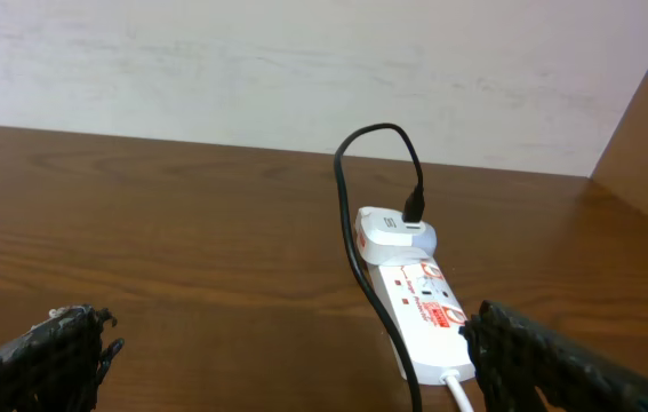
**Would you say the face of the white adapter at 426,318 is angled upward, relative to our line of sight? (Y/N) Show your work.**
Normal (right, down, forward): x=0.13, y=-0.83, z=-0.54
Result: Y

